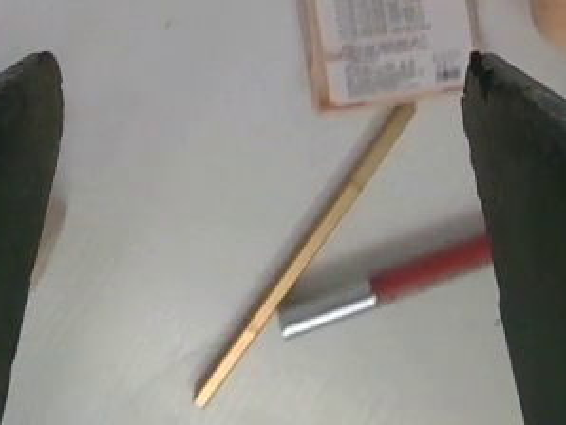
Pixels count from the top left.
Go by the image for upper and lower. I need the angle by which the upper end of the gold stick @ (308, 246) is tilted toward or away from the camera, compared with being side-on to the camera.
toward the camera by 17°
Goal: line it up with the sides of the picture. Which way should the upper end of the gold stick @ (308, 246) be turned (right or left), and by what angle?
turn it left by 35°
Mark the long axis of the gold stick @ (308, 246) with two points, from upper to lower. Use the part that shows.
(410, 101) and (195, 405)
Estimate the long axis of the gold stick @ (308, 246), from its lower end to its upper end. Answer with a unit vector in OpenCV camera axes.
x=0.57, y=-0.78, z=-0.27
